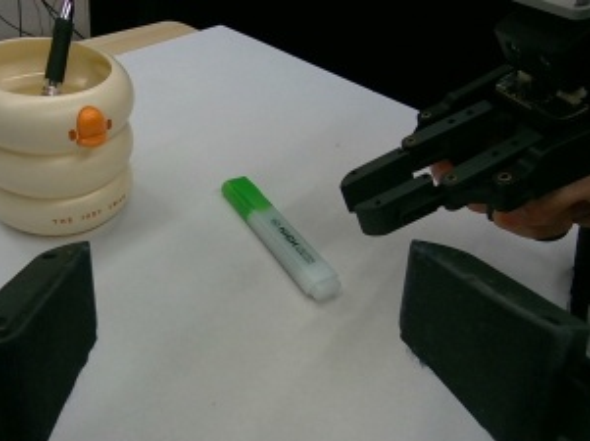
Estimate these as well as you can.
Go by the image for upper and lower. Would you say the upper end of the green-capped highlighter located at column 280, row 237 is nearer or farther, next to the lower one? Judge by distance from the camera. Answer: Farther.
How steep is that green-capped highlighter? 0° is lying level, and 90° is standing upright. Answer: 1 degree.
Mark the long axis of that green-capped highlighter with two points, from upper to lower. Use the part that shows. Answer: column 229, row 178 and column 332, row 299
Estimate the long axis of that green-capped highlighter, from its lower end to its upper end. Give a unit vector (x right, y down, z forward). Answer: x=-0.57, y=-0.63, z=0.52
